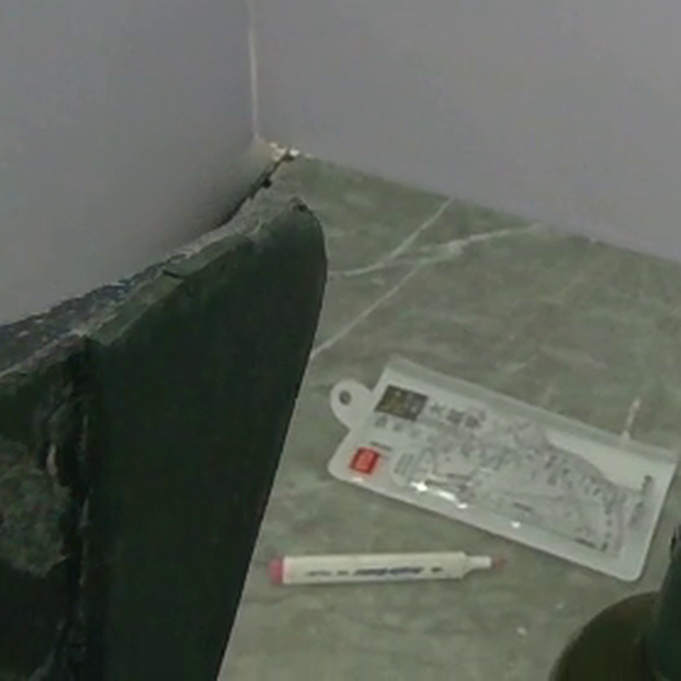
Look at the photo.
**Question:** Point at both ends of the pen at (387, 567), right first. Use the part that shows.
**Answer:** (501, 563) and (268, 572)

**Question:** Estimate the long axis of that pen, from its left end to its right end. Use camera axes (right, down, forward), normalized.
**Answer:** (1.00, 0.03, -0.08)

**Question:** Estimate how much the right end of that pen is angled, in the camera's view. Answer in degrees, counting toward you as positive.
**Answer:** 2

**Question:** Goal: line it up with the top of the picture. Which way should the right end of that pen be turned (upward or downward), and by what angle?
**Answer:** turn it downward by 2 degrees

